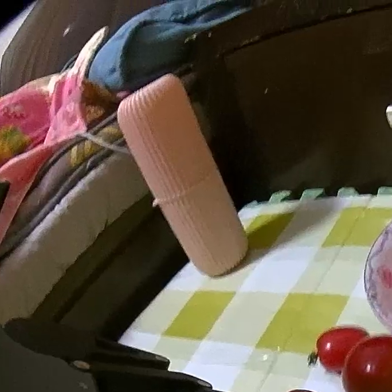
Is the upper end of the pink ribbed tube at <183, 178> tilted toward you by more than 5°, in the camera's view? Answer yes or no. yes
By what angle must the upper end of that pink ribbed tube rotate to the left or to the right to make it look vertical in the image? turn it 25° right
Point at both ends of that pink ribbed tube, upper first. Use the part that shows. <144, 86> and <230, 269>
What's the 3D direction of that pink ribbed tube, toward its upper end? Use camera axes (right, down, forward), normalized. [-0.45, -0.84, -0.31]
